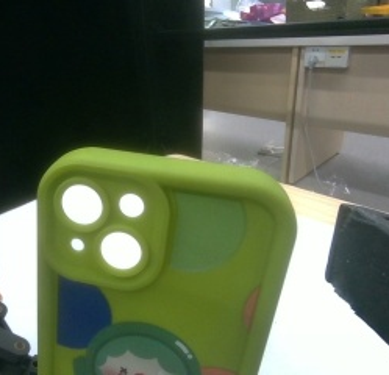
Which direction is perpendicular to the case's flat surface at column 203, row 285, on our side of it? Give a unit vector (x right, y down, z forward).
x=-0.02, y=0.30, z=-0.95
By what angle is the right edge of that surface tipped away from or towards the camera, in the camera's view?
Towards by 1 degree
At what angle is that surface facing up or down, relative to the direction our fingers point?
0 degrees
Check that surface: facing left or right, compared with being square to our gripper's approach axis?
Left
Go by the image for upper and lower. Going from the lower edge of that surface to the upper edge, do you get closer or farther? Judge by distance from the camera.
Closer
